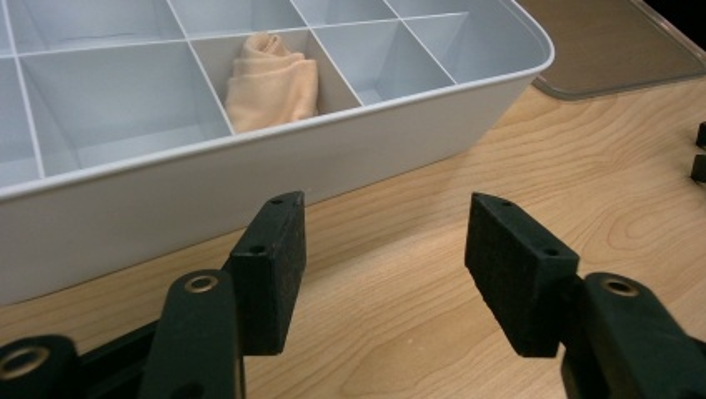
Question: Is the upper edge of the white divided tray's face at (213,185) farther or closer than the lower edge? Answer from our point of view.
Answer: Closer

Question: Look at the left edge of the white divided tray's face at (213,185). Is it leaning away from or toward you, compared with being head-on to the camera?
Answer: Toward me

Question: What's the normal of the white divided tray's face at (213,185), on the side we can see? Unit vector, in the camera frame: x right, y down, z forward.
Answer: (0.45, 0.84, -0.29)

